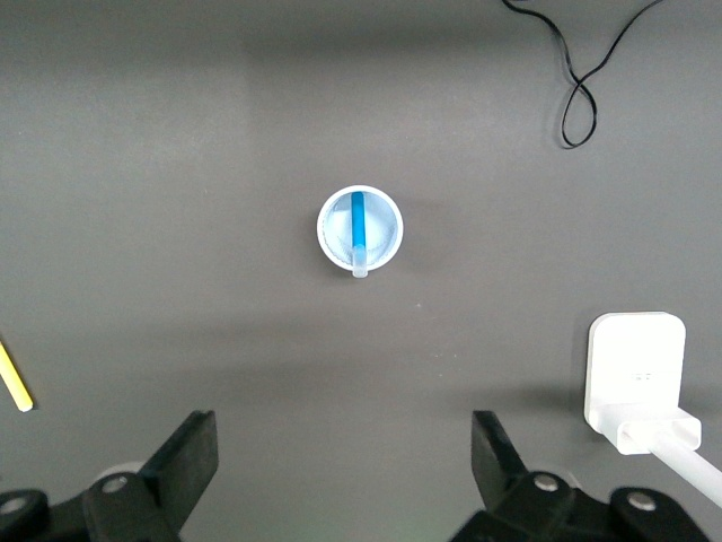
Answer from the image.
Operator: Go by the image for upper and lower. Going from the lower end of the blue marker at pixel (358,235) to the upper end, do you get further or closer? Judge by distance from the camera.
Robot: further
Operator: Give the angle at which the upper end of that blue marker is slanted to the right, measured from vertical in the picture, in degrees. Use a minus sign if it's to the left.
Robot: -2
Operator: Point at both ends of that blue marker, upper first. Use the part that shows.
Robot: (357,192) and (360,277)
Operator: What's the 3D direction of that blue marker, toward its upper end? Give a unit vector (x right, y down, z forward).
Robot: x=-0.03, y=-0.93, z=0.35
